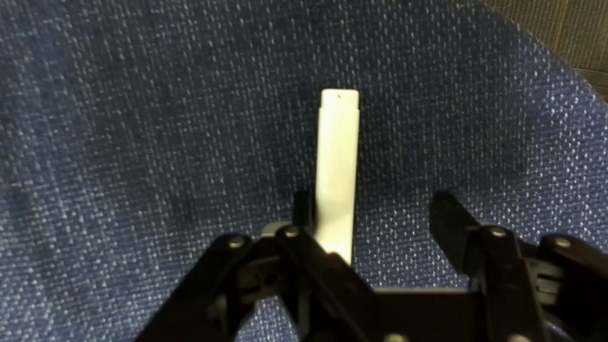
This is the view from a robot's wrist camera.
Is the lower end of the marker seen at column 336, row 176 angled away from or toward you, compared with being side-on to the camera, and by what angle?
Away from me by 16 degrees
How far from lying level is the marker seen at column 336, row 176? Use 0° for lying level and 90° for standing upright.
0 degrees
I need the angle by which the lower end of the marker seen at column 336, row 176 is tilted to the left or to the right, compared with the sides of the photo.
To the left by 3 degrees
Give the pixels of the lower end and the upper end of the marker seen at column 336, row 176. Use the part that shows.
column 332, row 263 and column 340, row 89
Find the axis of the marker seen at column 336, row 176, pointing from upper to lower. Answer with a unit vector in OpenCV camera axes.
(-0.02, 0.97, 0.25)
